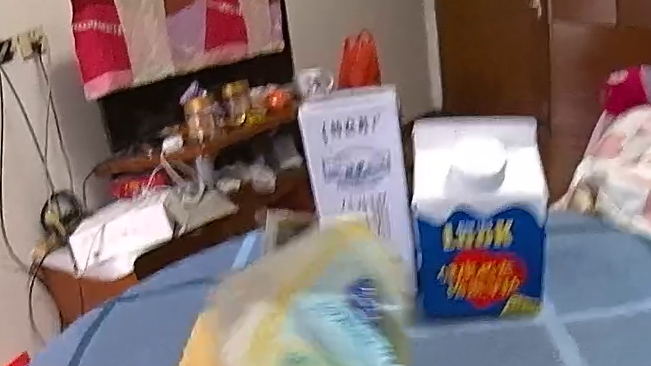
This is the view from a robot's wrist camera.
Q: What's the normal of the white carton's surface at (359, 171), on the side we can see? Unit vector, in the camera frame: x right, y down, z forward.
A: x=-0.11, y=0.32, z=-0.94
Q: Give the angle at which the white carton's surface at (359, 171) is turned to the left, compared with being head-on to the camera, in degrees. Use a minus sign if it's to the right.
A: 3
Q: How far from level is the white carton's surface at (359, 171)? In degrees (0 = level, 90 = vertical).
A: 88°
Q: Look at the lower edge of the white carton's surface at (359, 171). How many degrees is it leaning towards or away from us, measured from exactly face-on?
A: away from us by 18°
